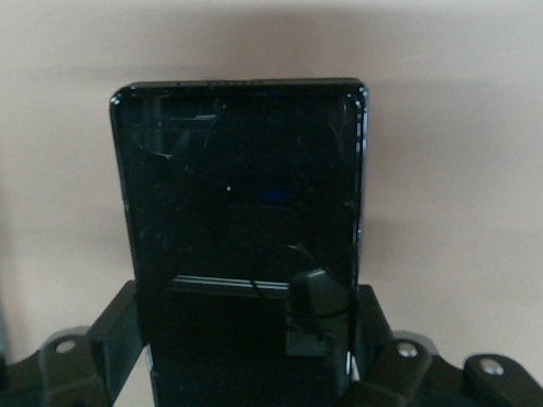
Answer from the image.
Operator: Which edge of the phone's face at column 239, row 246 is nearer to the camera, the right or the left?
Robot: the right edge
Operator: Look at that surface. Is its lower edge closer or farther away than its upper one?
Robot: farther away
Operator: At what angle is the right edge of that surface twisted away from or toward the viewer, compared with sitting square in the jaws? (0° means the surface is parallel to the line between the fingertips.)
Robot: toward the viewer by 4 degrees
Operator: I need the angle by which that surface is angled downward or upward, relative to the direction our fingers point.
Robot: downward by 11 degrees
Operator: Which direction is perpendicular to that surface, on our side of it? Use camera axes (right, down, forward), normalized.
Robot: (-0.08, 0.44, -0.90)
